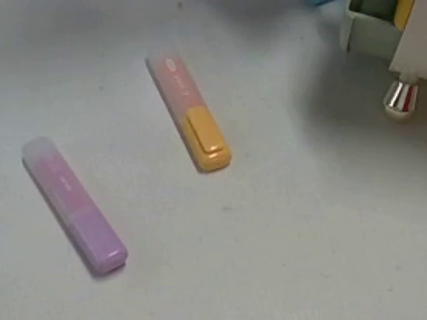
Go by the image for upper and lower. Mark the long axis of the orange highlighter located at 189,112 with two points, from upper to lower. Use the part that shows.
158,50 and 219,169

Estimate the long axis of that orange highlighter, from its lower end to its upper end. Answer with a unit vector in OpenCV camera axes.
x=-0.37, y=-0.69, z=0.62

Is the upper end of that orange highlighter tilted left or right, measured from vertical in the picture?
Left

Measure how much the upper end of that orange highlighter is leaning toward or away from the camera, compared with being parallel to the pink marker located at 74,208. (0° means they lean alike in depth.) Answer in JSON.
{"direction": "away", "degrees": 3}

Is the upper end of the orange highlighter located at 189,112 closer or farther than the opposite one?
Farther

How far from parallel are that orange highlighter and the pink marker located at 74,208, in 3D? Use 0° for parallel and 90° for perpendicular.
11 degrees

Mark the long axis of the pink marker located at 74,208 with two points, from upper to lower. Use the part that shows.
29,141 and 116,269

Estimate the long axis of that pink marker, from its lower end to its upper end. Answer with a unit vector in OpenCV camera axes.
x=-0.54, y=-0.61, z=0.58

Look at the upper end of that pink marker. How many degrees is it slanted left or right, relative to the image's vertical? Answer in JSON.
{"direction": "left", "degrees": 34}

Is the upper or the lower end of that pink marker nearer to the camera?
Lower

